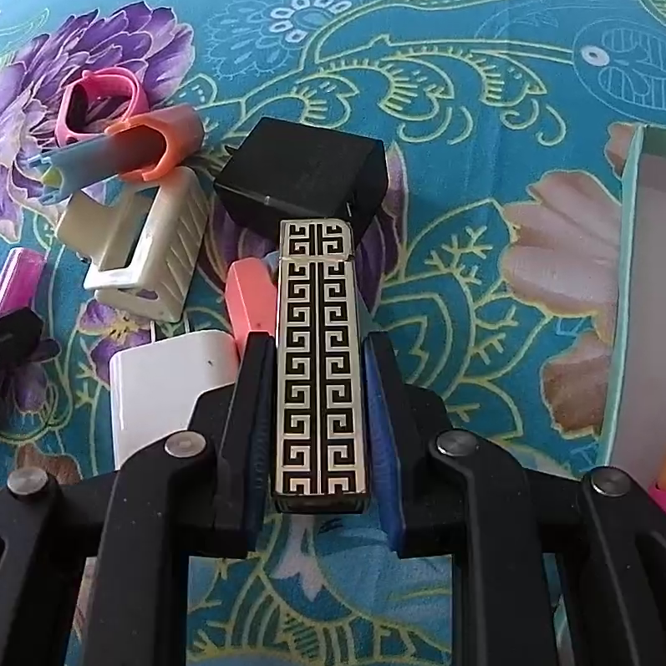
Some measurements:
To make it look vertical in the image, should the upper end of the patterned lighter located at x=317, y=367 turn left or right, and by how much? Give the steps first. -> Ends: upper x=313, y=220; lower x=321, y=512
Result: Turn it right by 2 degrees.
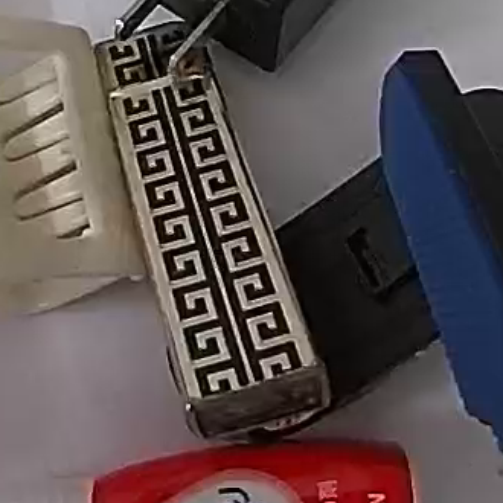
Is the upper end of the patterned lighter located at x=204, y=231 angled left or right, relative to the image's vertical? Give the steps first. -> Ends: upper x=137, y=24; lower x=274, y=435
Result: Left.
